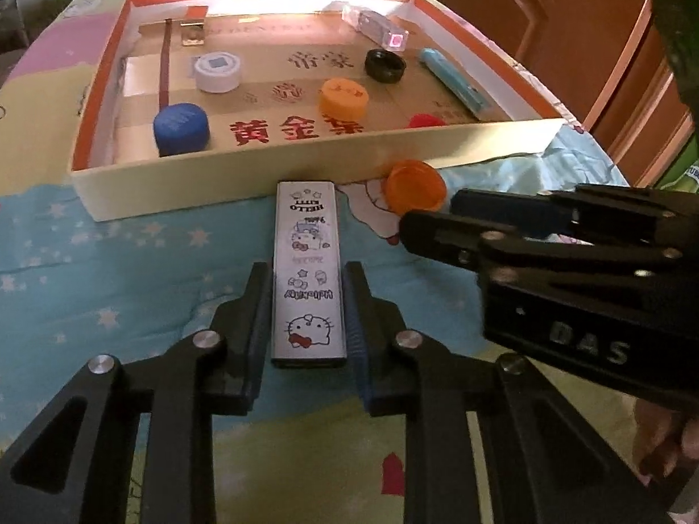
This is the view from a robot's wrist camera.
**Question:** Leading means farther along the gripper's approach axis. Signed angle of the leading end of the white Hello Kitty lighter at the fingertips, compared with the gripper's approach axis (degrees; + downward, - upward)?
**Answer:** -34

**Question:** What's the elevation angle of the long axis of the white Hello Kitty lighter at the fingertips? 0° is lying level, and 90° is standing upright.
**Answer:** 0 degrees.

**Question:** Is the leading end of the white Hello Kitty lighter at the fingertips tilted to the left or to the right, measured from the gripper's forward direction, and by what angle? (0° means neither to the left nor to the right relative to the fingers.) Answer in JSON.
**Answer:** {"direction": "none", "degrees": 0}

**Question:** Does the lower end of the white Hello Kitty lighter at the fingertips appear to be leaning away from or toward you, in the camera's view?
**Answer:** Toward.

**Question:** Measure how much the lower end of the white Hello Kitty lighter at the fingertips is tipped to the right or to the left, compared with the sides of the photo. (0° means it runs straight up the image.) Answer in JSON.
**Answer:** {"direction": "none", "degrees": 0}

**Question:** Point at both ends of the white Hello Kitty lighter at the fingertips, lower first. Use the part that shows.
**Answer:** column 307, row 364 and column 306, row 181

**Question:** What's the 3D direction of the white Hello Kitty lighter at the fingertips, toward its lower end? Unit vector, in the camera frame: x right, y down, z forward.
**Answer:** x=0.07, y=0.89, z=-0.46

